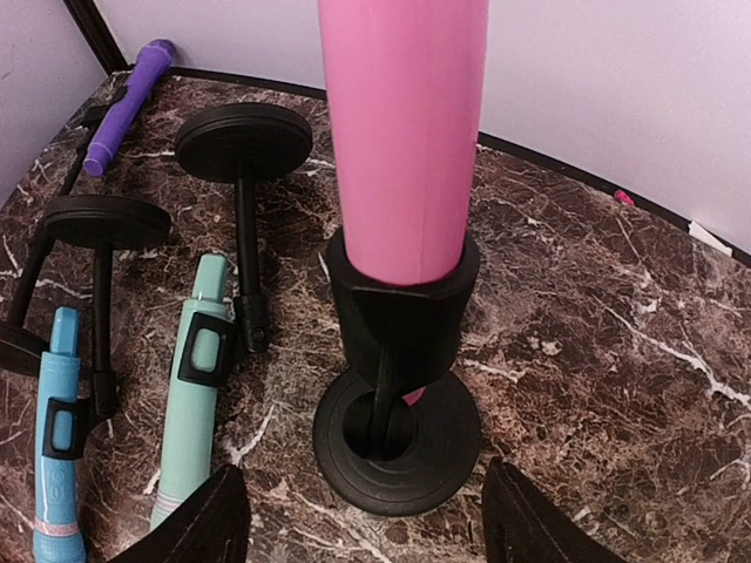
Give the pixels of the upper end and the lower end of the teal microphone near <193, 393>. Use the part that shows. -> <224, 257> and <174, 532>
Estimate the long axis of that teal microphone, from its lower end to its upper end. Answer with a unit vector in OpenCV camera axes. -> x=0.13, y=-0.94, z=0.32
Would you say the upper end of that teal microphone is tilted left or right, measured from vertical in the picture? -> Right.
